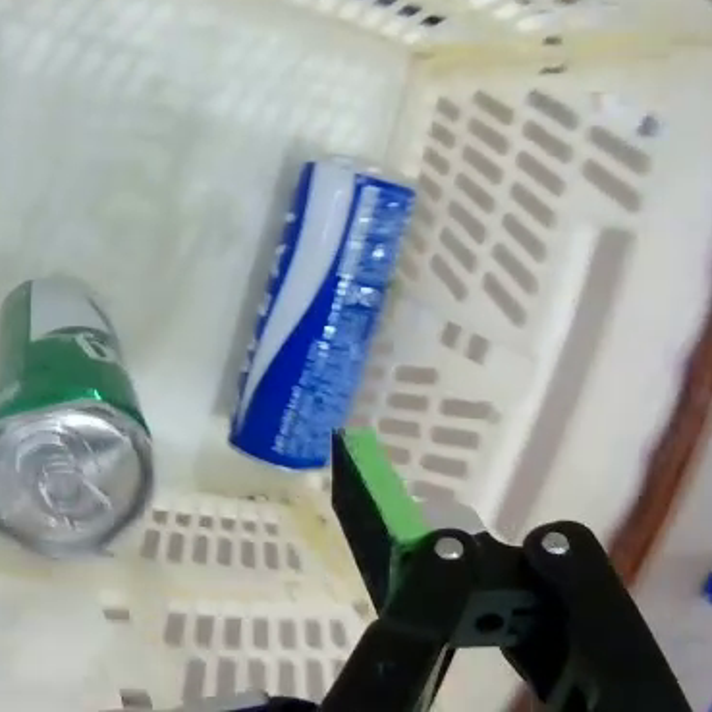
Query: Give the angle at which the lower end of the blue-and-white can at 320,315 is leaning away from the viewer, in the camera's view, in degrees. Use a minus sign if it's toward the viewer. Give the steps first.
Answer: Ends: lower 268,463; upper 366,166
Axis, upper to lower (right, down, forward): [-0.33, 0.93, 0.16]
Result: 7
